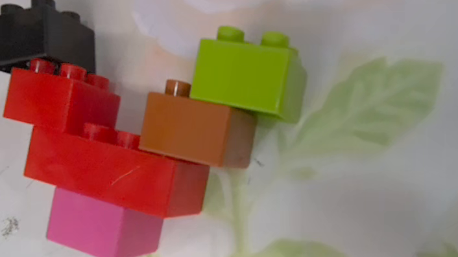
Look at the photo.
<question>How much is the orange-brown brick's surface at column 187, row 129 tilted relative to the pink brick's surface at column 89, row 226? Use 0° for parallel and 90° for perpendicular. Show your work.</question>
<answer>Normal (right, down, forward): (-0.28, -0.08, -0.96)
Other normal: (-0.34, -0.06, -0.94)
Result: 3°</answer>
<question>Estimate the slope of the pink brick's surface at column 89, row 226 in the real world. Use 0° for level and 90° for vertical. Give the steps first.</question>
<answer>Normal (right, down, forward): (-0.34, -0.06, -0.94)
Up: (-0.33, -0.10, -0.94)
Result: 2°</answer>
